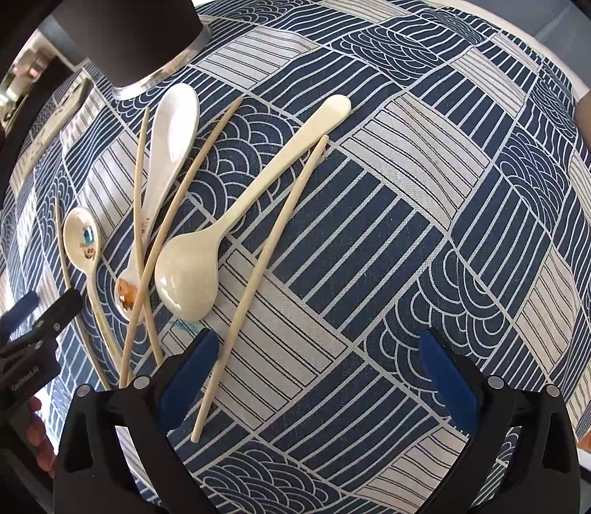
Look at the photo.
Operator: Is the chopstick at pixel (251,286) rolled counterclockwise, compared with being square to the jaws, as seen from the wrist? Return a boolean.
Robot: False
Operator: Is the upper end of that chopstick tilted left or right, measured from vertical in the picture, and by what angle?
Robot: 23° right
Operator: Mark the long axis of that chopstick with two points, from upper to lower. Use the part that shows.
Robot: (326,135) and (194,442)
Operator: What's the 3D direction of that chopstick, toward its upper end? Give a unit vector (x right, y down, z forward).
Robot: (0.41, -0.91, 0.06)
